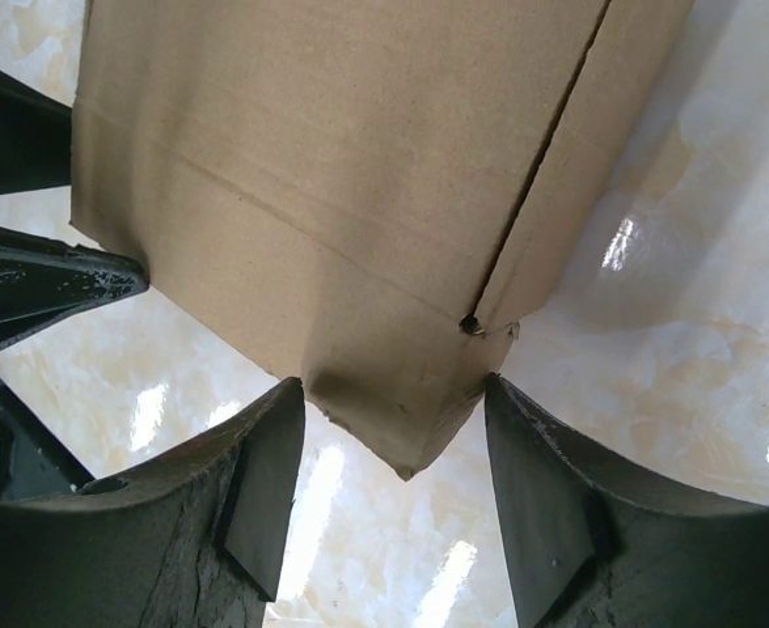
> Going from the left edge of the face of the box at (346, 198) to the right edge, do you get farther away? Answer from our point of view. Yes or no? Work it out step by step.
Normal (right, down, forward): [-0.56, 0.14, -0.81]
Result: no
